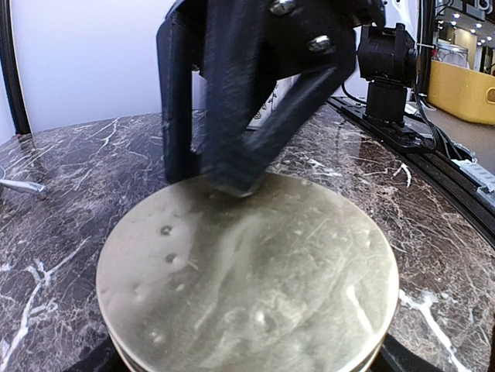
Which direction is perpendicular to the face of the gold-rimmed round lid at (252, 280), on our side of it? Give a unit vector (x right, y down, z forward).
x=0.00, y=-0.85, z=-0.52
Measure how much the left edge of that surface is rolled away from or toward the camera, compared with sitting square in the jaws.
Toward by 1°
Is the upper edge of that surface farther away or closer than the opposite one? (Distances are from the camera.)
Farther away
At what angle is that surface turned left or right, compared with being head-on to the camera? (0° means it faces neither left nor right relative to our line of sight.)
Right by 1°
